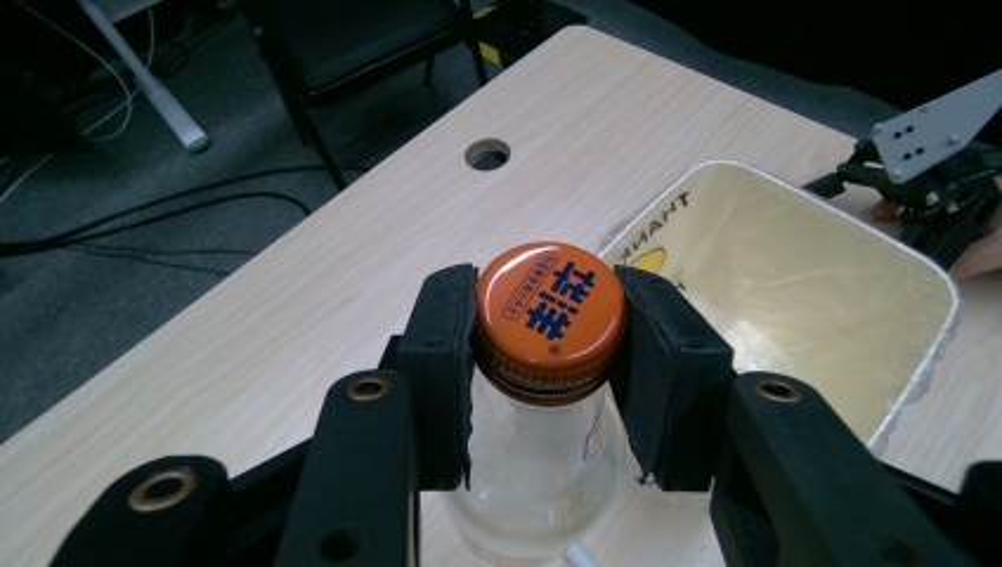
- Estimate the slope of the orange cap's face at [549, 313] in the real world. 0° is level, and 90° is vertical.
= 6 deg.
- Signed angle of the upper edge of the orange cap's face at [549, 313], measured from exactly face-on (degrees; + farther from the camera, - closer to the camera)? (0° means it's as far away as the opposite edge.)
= 33
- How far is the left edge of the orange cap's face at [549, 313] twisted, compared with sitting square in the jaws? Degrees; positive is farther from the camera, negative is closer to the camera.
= 1
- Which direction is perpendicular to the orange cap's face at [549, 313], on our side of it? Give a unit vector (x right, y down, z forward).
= [-0.02, -0.58, -0.81]
